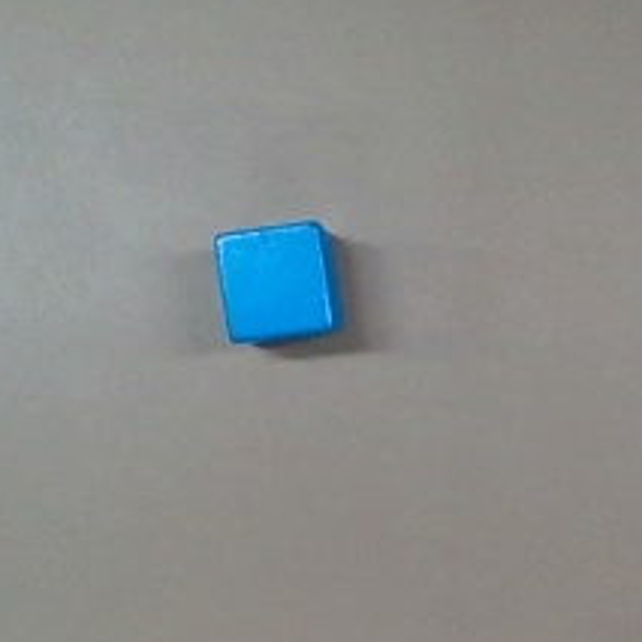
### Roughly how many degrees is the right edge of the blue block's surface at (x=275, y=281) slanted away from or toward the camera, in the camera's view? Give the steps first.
Normal (right, down, forward): (-0.10, -0.04, -0.99)
Result: toward by 8 degrees

